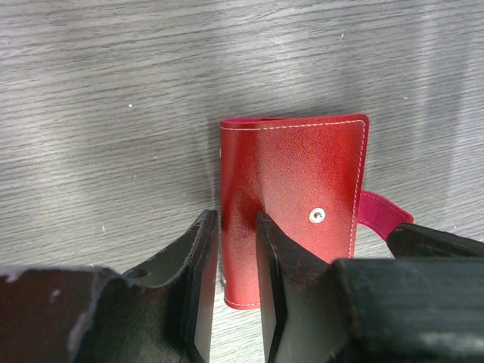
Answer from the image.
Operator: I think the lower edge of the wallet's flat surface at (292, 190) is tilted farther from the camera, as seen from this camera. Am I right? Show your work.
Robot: Normal (right, down, forward): [0.20, 0.35, -0.92]
Result: Yes.
